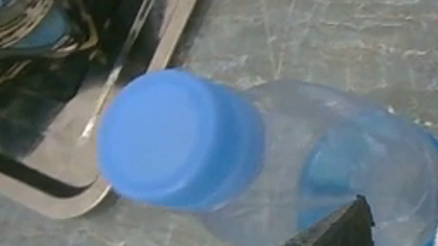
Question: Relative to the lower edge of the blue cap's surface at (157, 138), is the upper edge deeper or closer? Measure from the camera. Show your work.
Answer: Normal (right, down, forward): (-0.57, -0.17, -0.80)
Result: deeper

